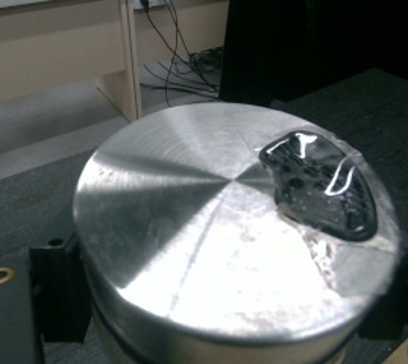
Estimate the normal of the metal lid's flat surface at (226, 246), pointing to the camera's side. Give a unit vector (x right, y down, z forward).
[0.06, -0.66, -0.75]

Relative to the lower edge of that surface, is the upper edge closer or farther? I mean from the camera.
farther

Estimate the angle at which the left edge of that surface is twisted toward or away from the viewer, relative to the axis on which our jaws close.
toward the viewer by 1 degree

